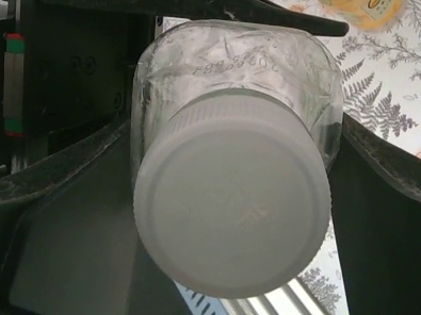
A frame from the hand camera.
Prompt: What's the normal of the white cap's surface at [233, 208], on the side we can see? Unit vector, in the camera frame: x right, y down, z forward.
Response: x=-0.05, y=0.34, z=-0.94

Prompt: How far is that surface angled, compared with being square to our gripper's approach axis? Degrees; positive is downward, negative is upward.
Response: -43

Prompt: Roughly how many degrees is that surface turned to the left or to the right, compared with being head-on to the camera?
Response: 0°.

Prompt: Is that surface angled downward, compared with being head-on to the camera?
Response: Yes.

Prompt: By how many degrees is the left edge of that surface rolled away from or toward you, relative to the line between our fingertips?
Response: Toward me by 1°.

